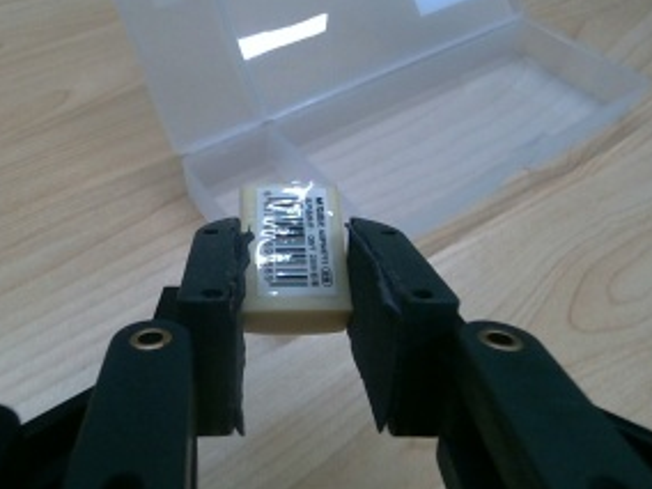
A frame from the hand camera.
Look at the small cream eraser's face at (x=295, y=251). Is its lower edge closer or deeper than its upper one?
Closer.
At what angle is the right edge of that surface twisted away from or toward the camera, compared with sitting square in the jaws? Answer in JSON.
{"direction": "away", "degrees": 1}
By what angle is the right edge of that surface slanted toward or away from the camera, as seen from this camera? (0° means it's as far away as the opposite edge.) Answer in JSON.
{"direction": "away", "degrees": 6}
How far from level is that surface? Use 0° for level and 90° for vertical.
5°.
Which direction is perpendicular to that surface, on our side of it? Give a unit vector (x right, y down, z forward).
x=0.14, y=-0.53, z=-0.84
